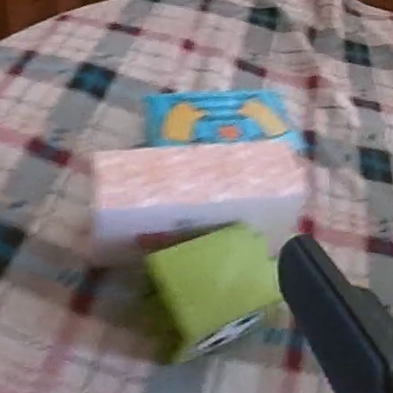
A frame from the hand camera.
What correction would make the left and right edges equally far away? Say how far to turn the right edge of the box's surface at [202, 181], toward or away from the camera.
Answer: Turn it toward the camera by 12 degrees.
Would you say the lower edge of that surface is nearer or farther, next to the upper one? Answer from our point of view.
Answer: Nearer.
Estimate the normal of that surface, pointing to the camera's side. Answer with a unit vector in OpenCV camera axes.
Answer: [0.16, -0.58, -0.80]
